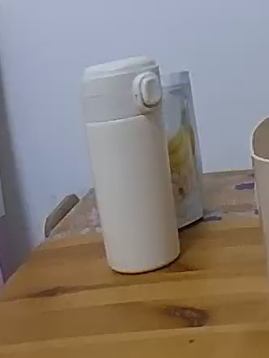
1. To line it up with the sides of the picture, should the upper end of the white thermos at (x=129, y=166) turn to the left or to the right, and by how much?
turn it right by 6 deg
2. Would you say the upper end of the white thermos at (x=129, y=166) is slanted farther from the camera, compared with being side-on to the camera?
nope
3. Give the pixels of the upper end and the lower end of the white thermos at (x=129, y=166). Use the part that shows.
(x=120, y=60) and (x=141, y=273)
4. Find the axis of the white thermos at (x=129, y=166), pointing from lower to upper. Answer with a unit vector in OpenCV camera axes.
x=-0.12, y=-0.95, z=-0.28
